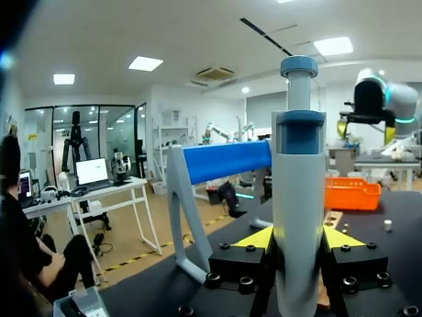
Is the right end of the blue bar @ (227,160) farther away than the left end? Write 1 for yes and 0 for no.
1
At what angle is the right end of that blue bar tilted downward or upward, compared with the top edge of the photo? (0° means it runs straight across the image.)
up by 8 degrees
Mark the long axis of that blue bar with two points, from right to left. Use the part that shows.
(270,153) and (185,166)
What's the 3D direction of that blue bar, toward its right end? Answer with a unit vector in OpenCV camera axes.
(0.80, -0.10, 0.59)
